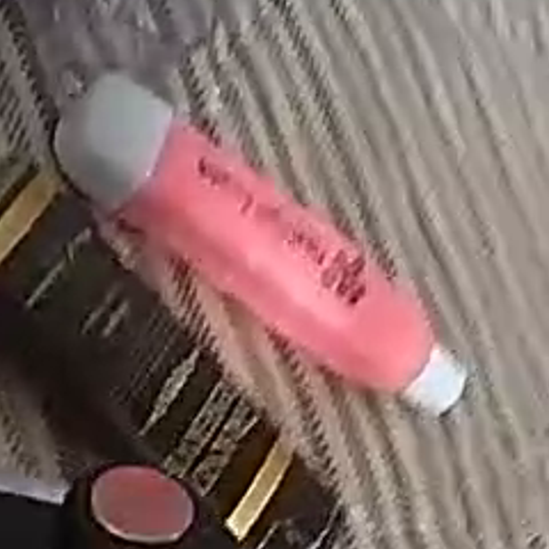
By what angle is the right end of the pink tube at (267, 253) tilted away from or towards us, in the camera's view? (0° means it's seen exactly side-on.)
Away from us by 27°.

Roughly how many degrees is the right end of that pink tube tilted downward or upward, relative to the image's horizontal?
Downward by 38°.

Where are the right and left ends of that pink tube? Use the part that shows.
(457, 403) and (69, 104)

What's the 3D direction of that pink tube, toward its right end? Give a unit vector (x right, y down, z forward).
[0.72, 0.53, 0.45]

